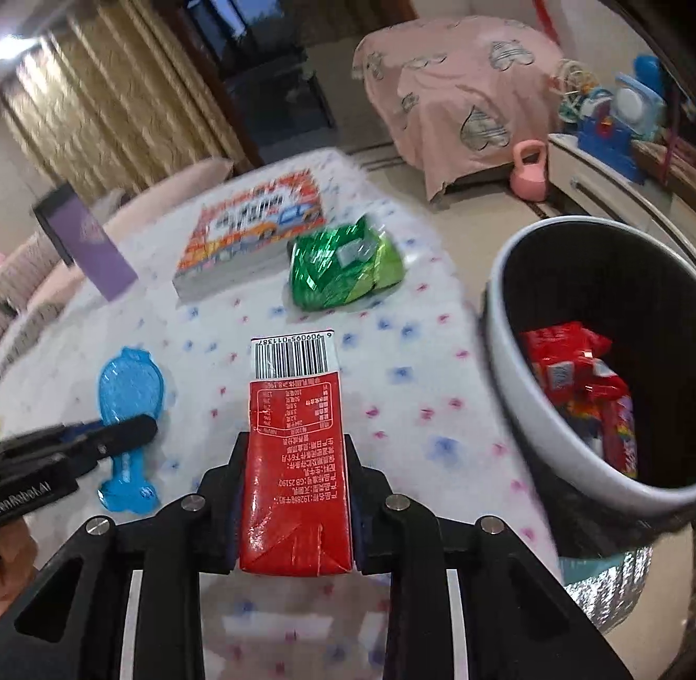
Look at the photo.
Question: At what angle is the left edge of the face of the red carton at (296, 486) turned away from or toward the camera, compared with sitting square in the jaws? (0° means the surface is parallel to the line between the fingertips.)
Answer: Away by 7°.

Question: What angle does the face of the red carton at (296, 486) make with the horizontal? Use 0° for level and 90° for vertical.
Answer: 15°.

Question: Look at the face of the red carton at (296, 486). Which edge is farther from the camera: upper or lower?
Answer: Upper.

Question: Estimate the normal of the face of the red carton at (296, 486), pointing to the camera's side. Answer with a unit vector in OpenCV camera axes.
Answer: (0.00, -0.71, -0.70)

